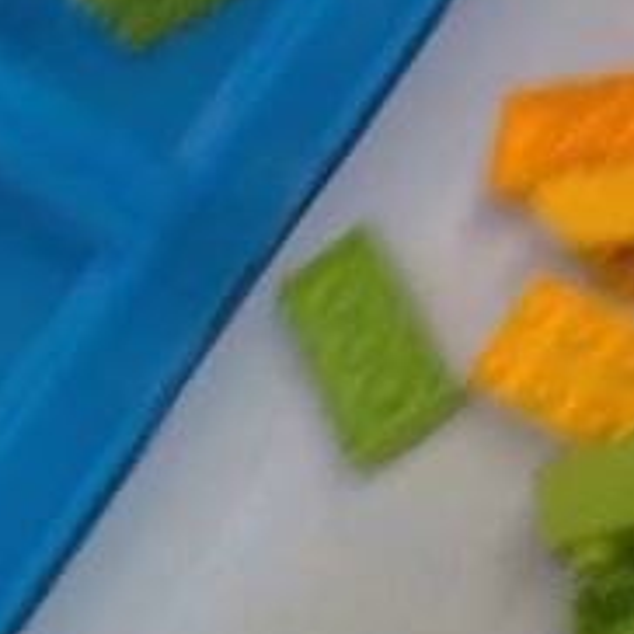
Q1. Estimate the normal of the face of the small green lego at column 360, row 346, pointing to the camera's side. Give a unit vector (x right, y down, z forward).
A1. [-0.47, -0.47, -0.74]

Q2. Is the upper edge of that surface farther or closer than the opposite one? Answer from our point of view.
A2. farther

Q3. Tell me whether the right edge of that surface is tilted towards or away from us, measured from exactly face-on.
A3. towards

